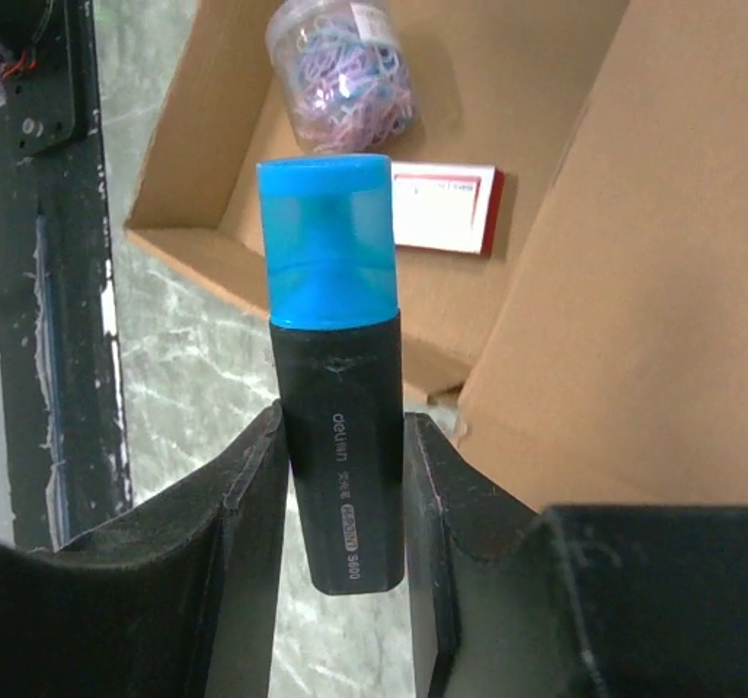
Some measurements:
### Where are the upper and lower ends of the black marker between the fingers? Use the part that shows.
(322, 156) and (354, 594)

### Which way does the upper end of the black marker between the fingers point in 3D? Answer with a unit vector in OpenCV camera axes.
[-0.04, -0.92, -0.38]

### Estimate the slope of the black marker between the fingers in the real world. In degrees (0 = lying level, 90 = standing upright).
22°

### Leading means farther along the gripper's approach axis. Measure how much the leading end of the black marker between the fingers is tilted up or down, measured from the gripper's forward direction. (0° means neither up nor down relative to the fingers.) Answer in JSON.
{"direction": "up", "degrees": 62}

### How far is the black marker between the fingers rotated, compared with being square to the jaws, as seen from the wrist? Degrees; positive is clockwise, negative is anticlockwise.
-3

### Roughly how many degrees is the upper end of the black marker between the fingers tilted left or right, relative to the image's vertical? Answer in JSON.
{"direction": "left", "degrees": 4}

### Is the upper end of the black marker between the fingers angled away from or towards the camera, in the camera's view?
towards

